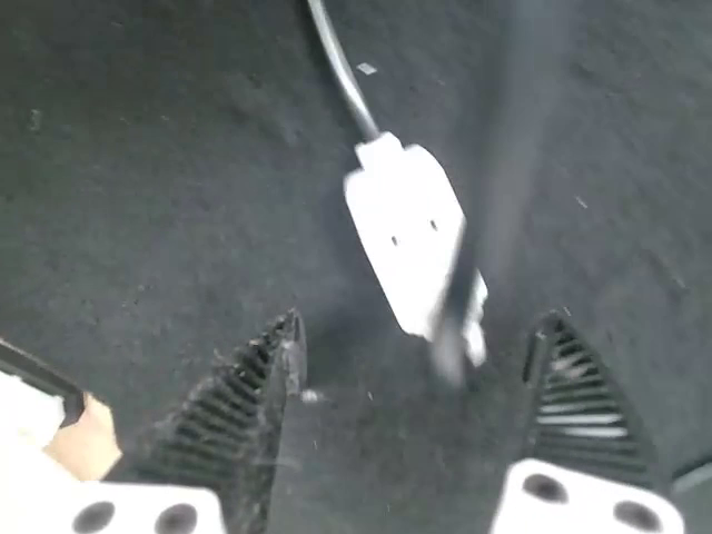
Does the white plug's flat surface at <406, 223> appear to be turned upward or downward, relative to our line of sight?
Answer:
Down.
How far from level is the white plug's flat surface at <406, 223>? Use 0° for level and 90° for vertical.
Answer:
1°.
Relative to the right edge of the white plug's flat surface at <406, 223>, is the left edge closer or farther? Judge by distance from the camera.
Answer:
Closer.
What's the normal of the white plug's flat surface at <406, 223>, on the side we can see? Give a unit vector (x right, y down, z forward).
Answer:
(0.10, 0.41, -0.91)
